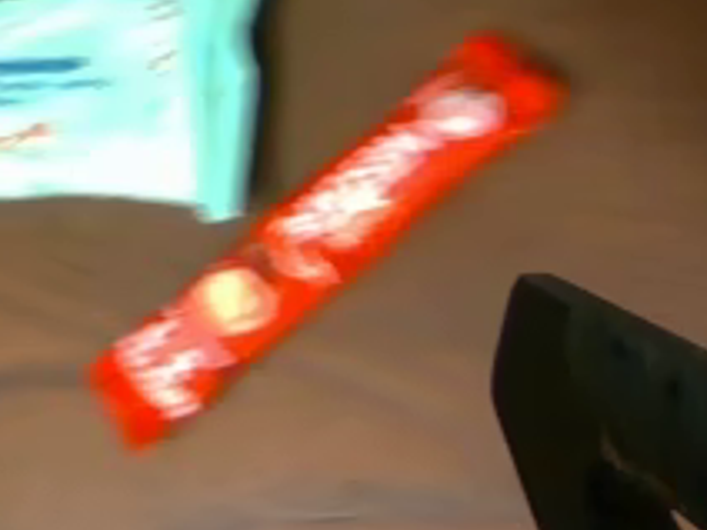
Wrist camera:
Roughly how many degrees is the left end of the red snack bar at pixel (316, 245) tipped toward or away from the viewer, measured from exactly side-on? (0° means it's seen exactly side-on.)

Away by 4°.

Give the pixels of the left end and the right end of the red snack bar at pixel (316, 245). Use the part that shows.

(110, 420) and (532, 60)

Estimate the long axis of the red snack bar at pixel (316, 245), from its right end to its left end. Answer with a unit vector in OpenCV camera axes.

(-0.75, 0.66, 0.06)

